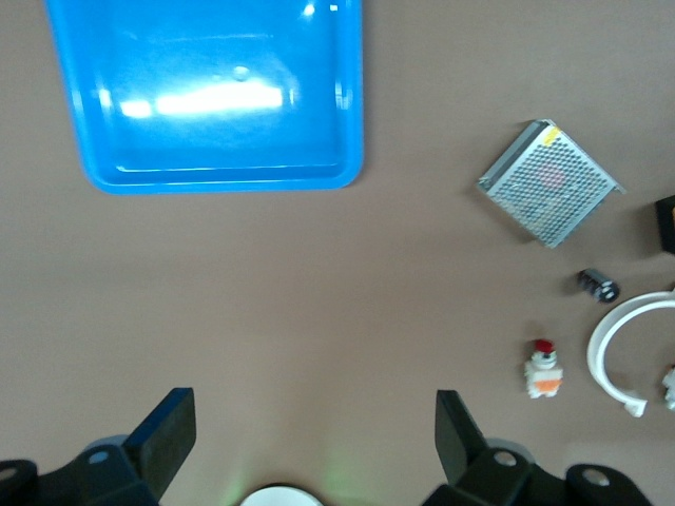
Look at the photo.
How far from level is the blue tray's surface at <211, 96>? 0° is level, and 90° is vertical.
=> 0 degrees
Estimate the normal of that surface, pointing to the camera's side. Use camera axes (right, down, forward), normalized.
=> x=-0.04, y=0.31, z=-0.95
